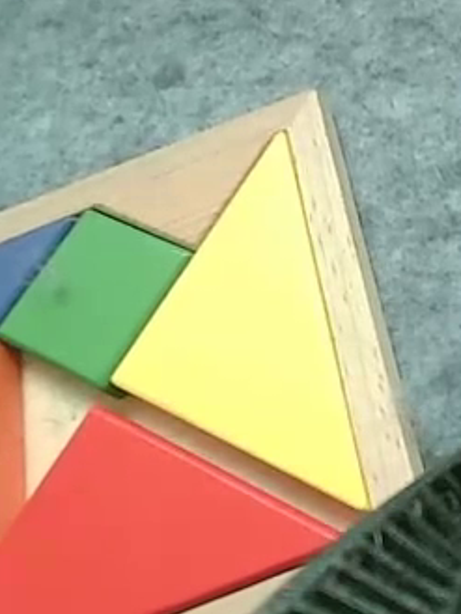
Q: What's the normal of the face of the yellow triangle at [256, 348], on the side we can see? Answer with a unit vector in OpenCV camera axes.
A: [-0.49, -0.39, -0.78]
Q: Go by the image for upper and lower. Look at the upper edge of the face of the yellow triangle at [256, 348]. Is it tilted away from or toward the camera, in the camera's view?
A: Away.
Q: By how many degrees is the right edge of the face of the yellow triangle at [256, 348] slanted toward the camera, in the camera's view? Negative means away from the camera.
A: 31
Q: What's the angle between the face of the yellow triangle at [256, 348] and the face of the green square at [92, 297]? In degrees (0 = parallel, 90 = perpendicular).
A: 2°.
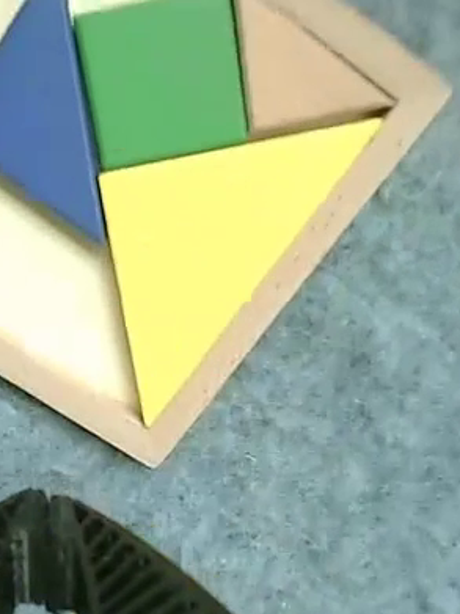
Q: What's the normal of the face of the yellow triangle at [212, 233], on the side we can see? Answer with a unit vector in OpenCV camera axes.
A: [0.16, 0.23, -0.96]
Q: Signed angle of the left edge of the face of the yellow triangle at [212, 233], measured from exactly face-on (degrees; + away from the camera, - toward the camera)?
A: -8
